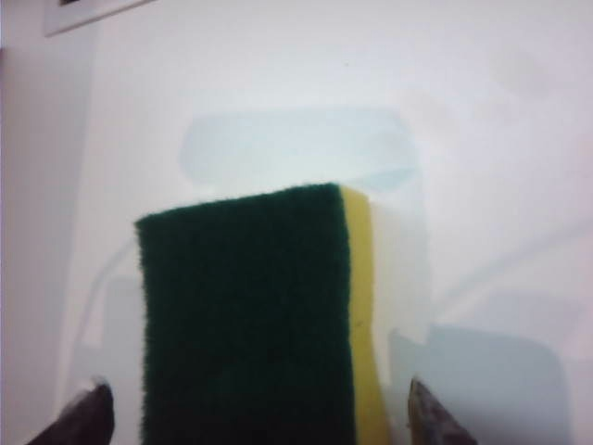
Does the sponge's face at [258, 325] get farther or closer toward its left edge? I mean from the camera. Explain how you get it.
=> Normal (right, down, forward): x=-0.42, y=-0.08, z=-0.90
Result: farther
